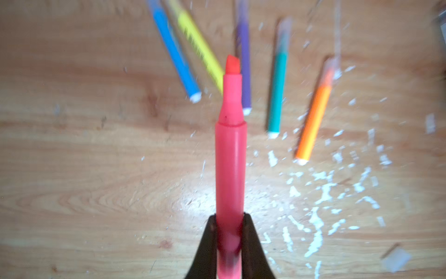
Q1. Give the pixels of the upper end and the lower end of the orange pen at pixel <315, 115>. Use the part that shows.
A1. <333, 57> and <300, 165>

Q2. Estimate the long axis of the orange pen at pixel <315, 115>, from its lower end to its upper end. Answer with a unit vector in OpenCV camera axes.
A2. (0.30, -0.95, -0.05)

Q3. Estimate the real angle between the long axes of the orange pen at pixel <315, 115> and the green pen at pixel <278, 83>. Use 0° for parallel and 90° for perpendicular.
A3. 12°.

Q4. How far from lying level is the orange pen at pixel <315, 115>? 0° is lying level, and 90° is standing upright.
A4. 1°.

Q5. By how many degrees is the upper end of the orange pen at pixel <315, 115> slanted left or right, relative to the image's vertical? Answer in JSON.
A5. {"direction": "right", "degrees": 17}

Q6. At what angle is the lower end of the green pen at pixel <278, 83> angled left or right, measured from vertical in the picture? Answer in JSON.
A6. {"direction": "left", "degrees": 6}

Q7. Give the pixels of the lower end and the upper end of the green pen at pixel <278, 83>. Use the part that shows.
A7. <272, 138> and <285, 17>

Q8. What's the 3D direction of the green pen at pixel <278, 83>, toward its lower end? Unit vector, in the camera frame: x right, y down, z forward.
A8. (-0.10, 0.99, 0.08)

